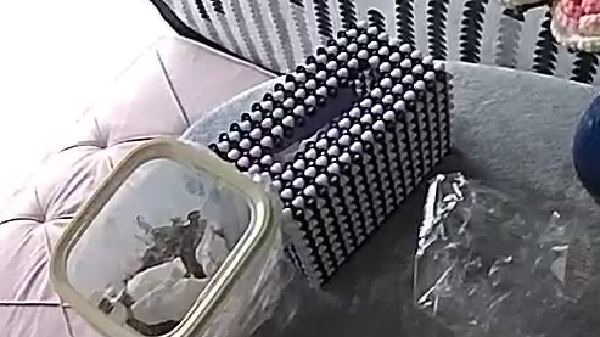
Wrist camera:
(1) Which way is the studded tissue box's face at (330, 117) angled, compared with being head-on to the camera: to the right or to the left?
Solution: Left.
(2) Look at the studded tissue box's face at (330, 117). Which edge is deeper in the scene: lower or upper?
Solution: The upper edge.
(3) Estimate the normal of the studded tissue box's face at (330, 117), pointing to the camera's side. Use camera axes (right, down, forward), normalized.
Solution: [-0.21, -0.58, -0.79]
